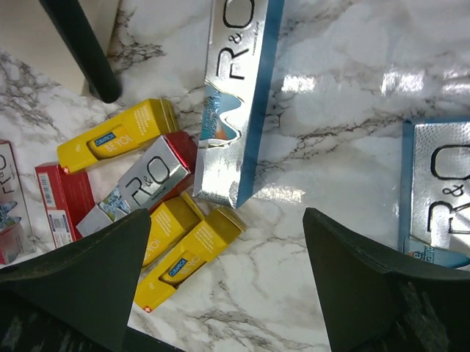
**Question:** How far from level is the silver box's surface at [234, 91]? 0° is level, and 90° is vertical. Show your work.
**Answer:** Normal (right, down, forward): [-0.41, 0.22, -0.89]
Up: [-0.41, 0.23, -0.88]
Result: 1°

